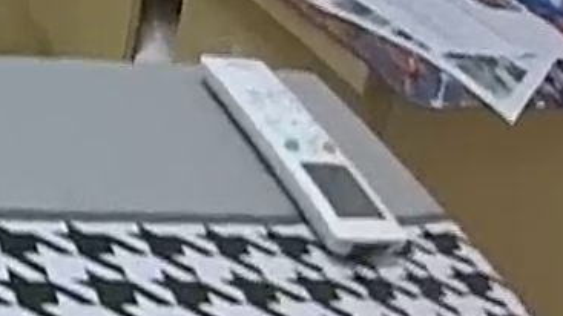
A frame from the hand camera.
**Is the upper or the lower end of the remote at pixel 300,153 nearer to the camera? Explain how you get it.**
Ends: lower 381,263; upper 212,47
Axis, upper to lower (right, down, forward): x=0.44, y=0.52, z=-0.73
Result: Lower

